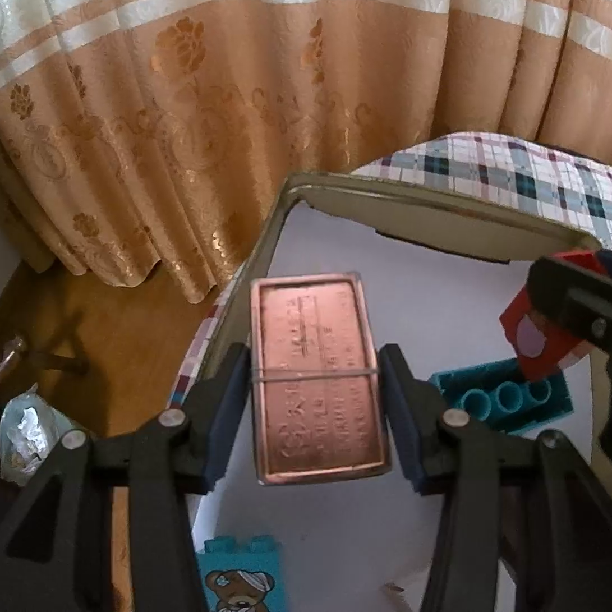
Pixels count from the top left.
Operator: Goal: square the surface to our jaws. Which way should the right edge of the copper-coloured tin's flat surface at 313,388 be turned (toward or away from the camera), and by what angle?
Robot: turn it toward the camera by 1 deg
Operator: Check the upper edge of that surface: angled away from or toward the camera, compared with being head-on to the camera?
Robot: away from the camera
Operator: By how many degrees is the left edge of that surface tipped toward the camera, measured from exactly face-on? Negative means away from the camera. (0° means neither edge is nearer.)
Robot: 2
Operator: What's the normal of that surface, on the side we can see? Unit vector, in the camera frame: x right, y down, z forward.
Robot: [0.02, -0.47, -0.88]
